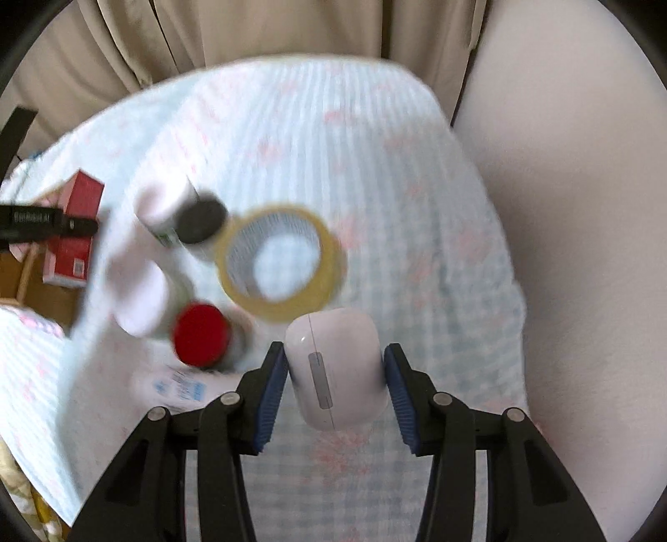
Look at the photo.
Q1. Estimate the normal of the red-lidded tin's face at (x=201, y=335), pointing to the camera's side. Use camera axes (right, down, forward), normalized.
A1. [0.04, -0.43, -0.90]

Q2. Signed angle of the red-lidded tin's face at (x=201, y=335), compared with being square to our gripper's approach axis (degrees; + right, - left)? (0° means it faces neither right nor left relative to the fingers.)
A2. 2

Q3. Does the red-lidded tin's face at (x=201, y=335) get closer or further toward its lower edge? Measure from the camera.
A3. Closer.

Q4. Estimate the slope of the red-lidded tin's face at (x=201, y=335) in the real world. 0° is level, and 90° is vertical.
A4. 1 deg.

